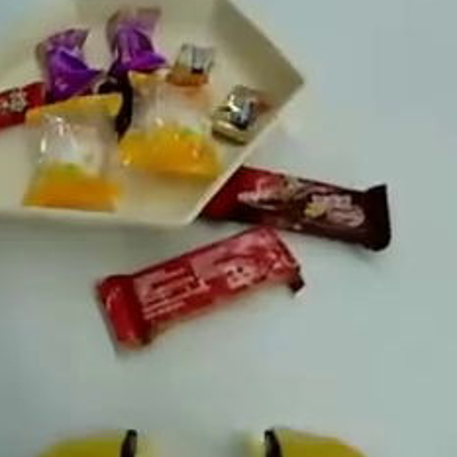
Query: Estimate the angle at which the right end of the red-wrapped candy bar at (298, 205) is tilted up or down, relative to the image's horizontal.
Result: down by 9°
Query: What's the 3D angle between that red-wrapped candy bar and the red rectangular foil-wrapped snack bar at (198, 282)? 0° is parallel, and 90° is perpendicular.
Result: 34°
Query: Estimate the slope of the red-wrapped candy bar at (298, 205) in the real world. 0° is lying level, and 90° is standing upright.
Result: 0°
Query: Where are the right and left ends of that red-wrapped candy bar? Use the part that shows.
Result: (392, 222) and (204, 191)
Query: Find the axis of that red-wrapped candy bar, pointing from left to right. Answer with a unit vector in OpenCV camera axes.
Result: [0.99, 0.15, 0.00]
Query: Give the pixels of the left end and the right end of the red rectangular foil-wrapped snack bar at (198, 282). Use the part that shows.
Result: (107, 321) and (289, 242)
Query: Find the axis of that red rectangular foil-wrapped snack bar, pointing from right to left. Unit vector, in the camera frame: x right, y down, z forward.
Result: [-0.89, 0.37, -0.27]
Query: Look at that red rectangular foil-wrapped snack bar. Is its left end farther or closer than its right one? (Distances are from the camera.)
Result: closer
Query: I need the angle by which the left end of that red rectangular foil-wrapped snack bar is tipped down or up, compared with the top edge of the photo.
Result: down by 23°
